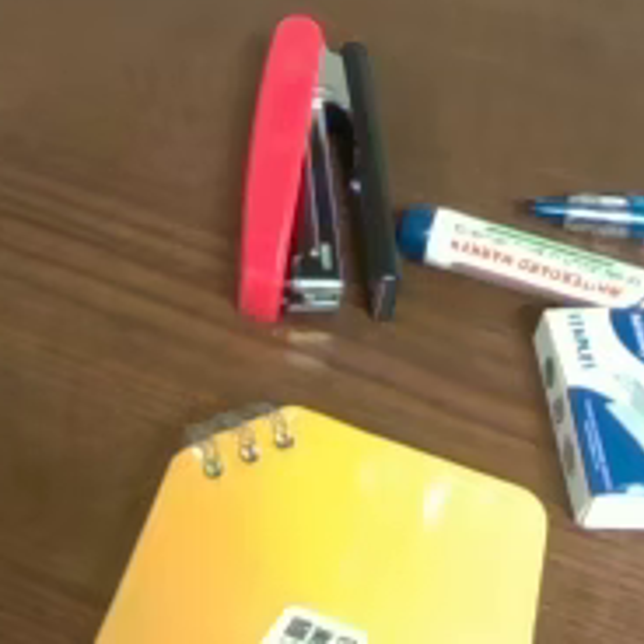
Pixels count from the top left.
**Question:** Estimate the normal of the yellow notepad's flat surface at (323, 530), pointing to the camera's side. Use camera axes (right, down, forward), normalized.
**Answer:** x=0.12, y=-0.58, z=-0.81

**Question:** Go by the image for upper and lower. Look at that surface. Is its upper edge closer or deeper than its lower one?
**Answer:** Deeper

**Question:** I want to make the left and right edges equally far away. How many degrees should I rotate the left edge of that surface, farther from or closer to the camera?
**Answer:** Turn it 8 degrees farther from the camera

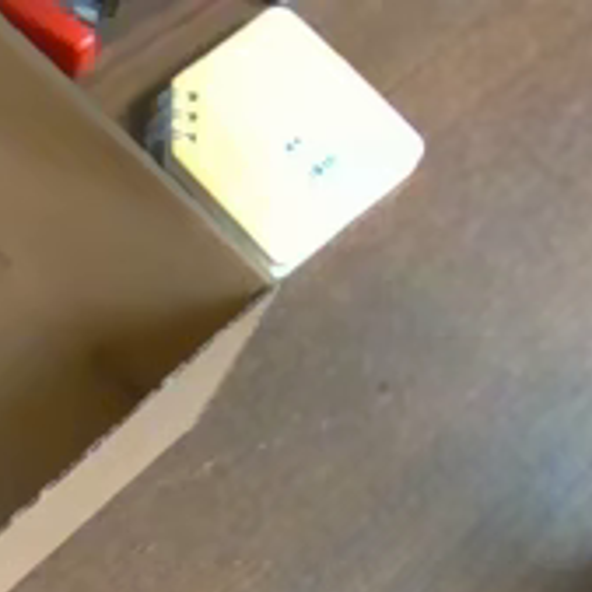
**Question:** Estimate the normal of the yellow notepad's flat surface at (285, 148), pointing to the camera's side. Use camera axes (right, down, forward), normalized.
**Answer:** x=0.34, y=-0.43, z=-0.84

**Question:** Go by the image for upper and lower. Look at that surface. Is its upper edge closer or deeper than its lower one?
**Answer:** Deeper

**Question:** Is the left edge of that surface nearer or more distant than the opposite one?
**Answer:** Nearer

